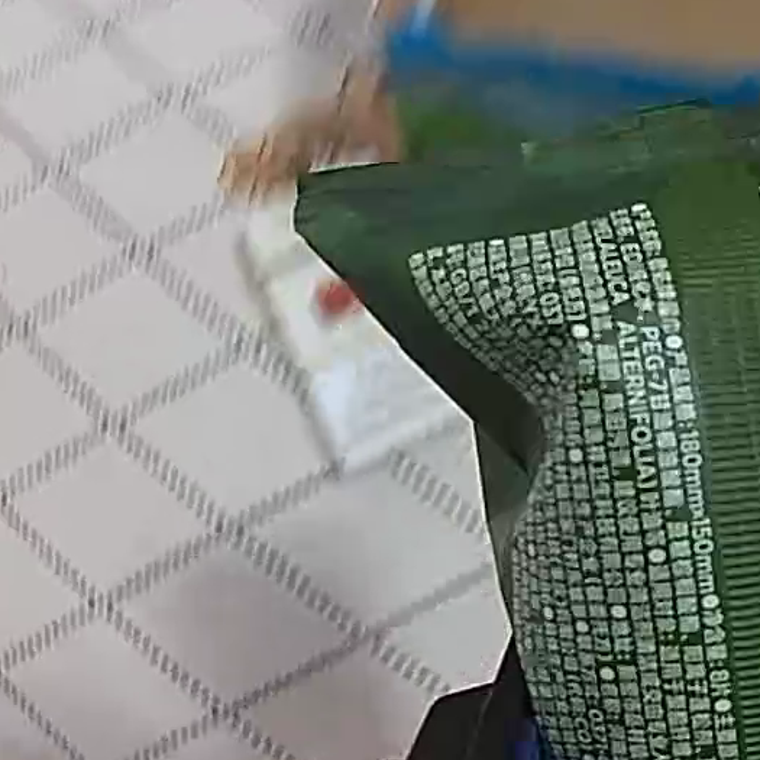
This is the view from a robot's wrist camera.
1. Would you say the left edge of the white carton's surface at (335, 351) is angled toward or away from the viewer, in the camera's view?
away from the viewer
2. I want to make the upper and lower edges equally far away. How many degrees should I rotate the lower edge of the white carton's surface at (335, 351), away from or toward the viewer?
turn it away from the viewer by 13 degrees
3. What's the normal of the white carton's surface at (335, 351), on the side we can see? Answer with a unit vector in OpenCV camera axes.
[-0.13, -0.18, -0.97]
